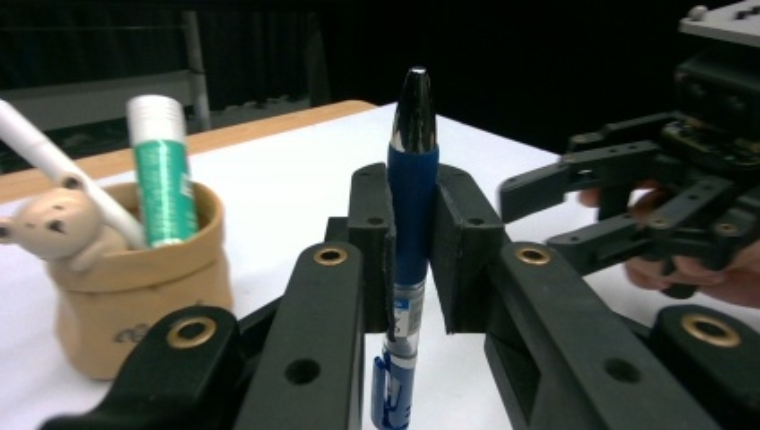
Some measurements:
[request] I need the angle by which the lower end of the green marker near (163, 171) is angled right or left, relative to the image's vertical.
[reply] Right by 8 degrees.
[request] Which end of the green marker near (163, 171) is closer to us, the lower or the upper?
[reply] Lower.
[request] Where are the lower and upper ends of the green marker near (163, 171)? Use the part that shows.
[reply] (173, 243) and (152, 95)
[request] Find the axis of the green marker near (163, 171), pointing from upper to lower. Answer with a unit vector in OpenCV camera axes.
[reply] [0.23, 0.96, -0.17]
